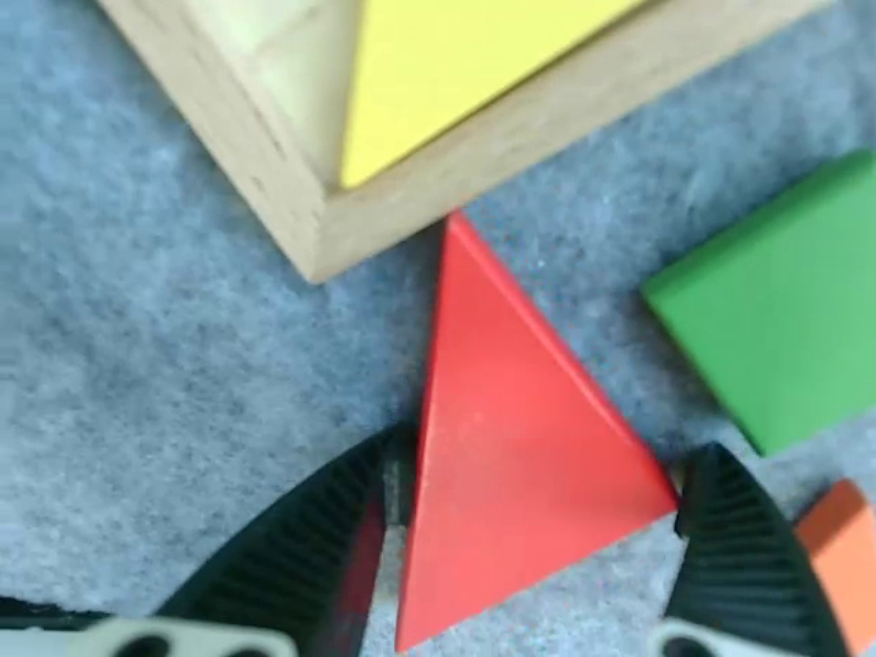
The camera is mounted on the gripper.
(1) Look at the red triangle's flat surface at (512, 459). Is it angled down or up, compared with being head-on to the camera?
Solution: down
